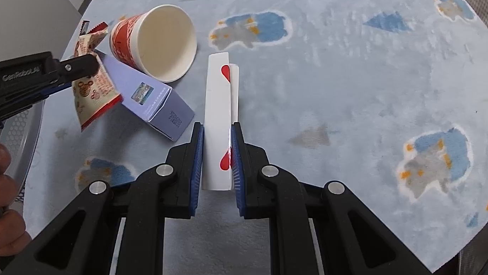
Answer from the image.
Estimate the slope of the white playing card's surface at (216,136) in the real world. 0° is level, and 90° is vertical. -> 13°
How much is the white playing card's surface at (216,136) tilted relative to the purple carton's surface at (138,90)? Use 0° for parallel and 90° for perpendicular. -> 12°
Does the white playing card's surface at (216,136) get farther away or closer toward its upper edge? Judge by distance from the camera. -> farther away
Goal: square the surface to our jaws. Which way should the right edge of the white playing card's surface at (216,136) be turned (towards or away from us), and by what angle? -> turn it 7° away from us
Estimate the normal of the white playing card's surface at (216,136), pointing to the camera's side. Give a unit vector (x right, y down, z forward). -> [-0.01, -0.21, -0.98]
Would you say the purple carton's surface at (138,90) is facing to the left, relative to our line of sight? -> yes
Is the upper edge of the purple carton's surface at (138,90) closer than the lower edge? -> no
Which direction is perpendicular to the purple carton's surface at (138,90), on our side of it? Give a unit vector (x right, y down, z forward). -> [-0.20, -0.30, -0.93]
